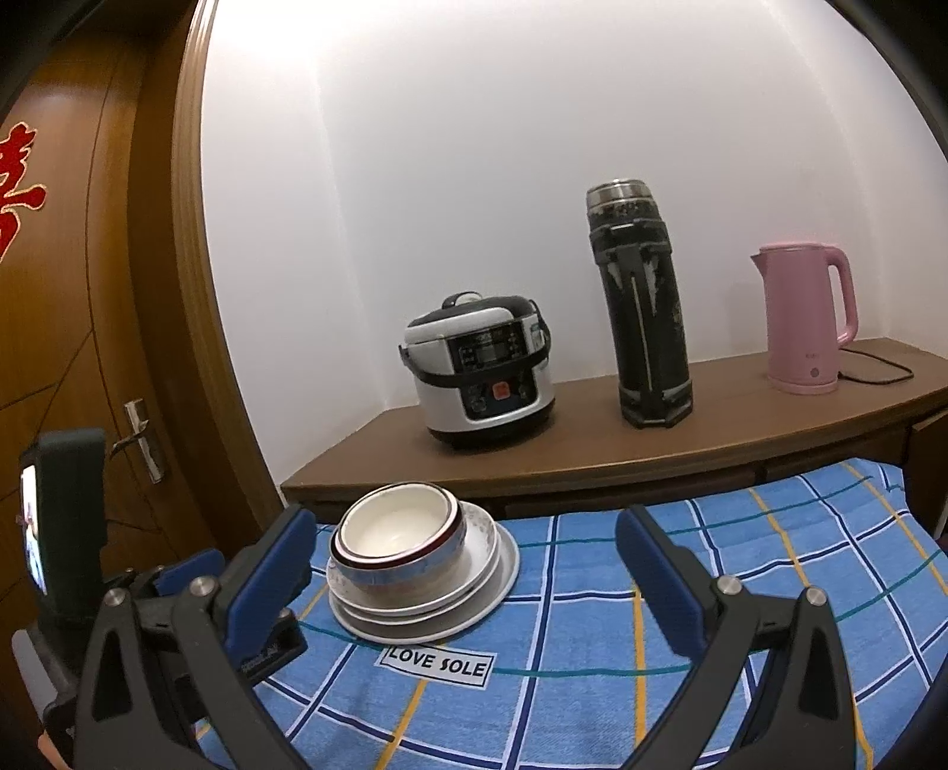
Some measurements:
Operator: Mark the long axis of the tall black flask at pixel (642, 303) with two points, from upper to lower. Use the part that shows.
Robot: (613, 180) and (656, 428)
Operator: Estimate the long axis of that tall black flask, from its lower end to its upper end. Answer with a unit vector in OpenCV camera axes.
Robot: x=-0.22, y=-0.96, z=-0.20
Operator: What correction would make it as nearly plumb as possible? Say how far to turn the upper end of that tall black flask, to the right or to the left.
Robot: 0°
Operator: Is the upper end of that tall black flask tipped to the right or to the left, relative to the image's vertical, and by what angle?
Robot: left by 10°
